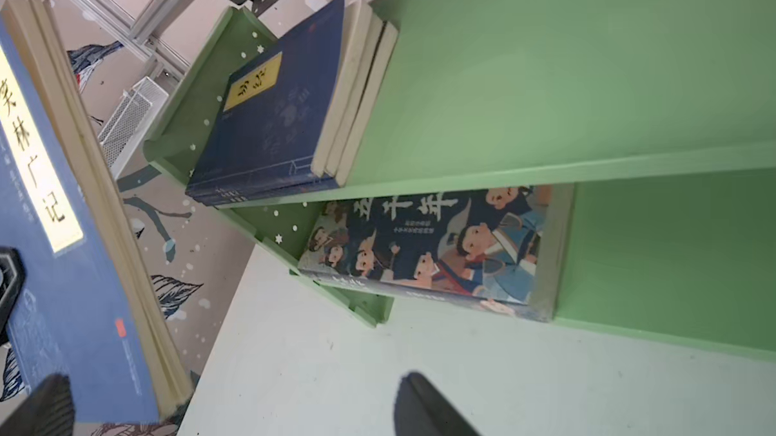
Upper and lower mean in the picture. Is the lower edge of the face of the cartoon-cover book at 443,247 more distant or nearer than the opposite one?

nearer

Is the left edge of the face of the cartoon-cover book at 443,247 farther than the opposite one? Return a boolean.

true

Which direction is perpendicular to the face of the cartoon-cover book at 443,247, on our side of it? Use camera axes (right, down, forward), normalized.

x=-0.59, y=-0.51, z=-0.63

